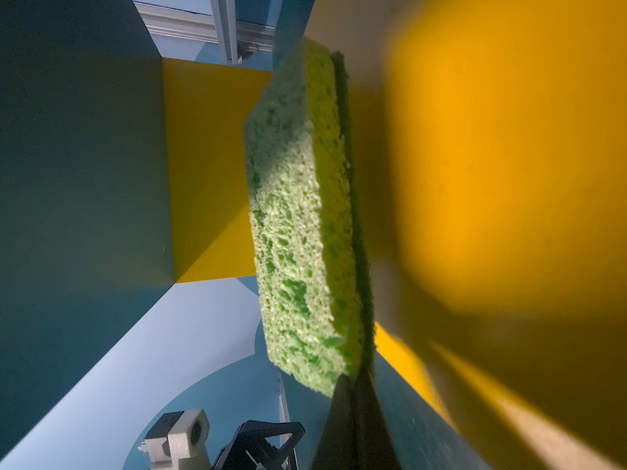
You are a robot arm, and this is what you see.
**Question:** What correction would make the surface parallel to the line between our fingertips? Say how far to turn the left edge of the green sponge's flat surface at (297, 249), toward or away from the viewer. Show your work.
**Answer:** Normal (right, down, forward): [-0.83, 0.07, -0.56]
Line between the fingertips: [0.99, 0.00, -0.11]
Result: turn it toward the viewer by 50°

